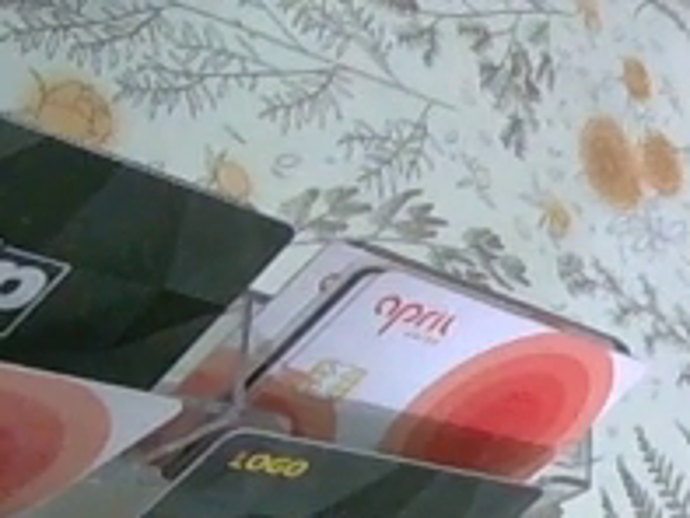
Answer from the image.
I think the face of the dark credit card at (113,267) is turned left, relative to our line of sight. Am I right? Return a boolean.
false

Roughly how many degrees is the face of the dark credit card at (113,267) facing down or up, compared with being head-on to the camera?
down by 40°

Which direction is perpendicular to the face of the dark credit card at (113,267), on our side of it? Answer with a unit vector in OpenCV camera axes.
x=0.42, y=0.61, z=-0.68

